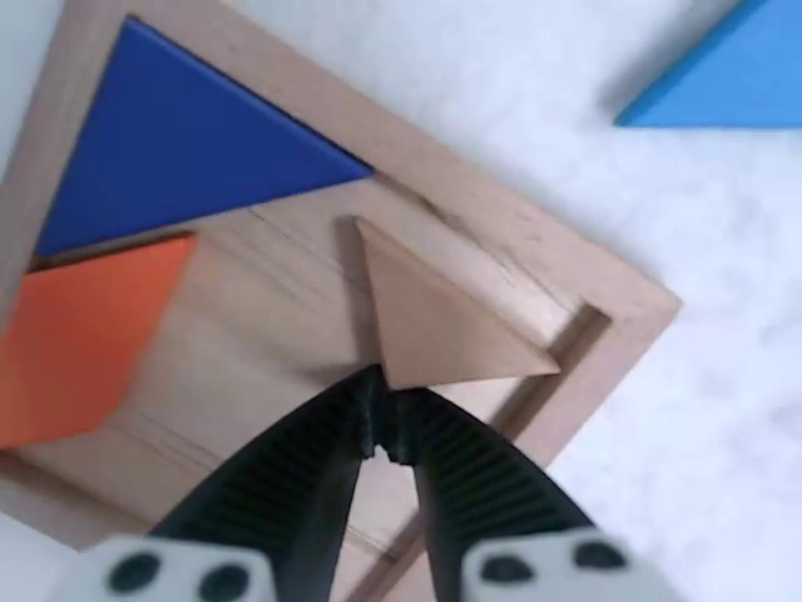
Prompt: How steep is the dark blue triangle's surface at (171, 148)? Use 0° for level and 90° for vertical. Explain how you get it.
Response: Normal (right, down, forward): (-0.05, 0.38, -0.92)
Up: (-0.02, 0.32, -0.95)
Result: 4 degrees

